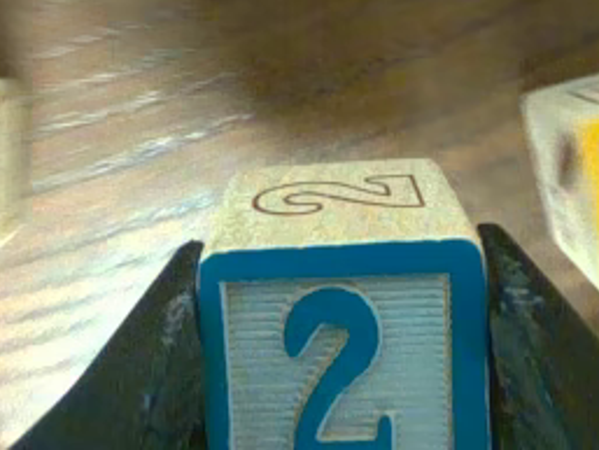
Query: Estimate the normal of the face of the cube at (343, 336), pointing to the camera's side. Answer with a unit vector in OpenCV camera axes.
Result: x=-0.01, y=0.31, z=-0.95
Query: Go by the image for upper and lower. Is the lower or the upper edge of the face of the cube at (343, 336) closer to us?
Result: upper
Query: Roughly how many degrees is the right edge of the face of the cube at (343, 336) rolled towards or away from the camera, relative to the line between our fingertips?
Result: 1 degree away
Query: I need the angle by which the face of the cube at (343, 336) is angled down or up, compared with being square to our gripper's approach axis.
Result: 21 degrees up
